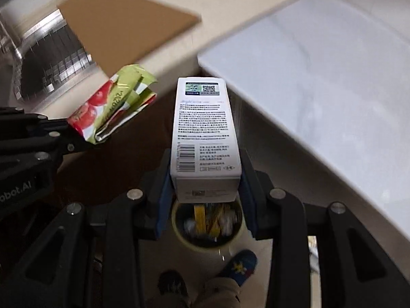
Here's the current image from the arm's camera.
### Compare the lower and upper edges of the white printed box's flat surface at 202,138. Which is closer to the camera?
Lower

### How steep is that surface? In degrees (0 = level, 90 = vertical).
11 degrees

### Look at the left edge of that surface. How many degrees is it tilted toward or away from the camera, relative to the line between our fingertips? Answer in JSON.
{"direction": "away", "degrees": 1}

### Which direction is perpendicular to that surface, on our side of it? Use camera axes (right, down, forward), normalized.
(-0.01, -0.54, -0.84)

